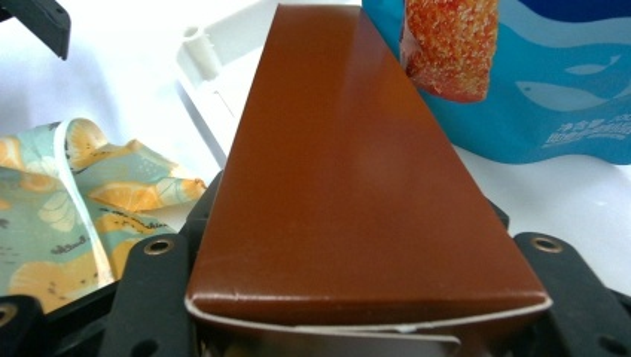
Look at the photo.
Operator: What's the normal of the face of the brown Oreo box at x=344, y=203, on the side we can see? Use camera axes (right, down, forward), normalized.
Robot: [0.05, -0.73, -0.68]
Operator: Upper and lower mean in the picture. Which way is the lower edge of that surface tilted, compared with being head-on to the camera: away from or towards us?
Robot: Towards
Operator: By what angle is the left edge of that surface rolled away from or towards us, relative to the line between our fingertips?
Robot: 2° towards
